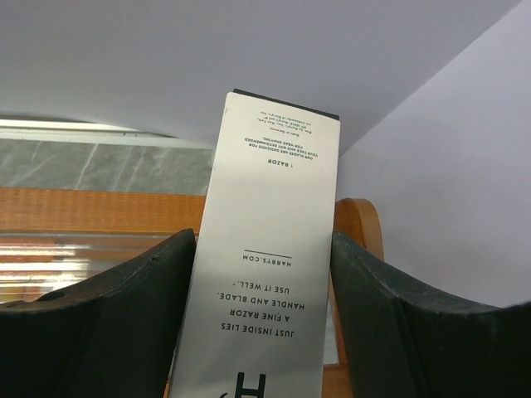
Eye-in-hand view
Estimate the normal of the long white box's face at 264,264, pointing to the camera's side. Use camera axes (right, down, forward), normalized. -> [0.26, -0.26, -0.93]
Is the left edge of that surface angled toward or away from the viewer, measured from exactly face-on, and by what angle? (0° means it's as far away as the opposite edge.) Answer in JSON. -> {"direction": "toward", "degrees": 15}
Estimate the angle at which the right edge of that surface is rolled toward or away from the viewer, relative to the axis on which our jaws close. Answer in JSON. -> {"direction": "away", "degrees": 17}
